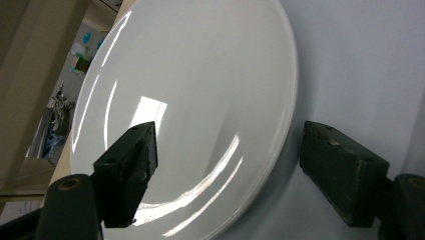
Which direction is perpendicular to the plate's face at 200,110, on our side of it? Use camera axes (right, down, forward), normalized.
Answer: x=-0.52, y=-0.26, z=-0.81
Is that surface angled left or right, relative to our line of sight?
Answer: left
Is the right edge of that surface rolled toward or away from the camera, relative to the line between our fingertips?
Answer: toward the camera
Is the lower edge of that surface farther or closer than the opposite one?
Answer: closer
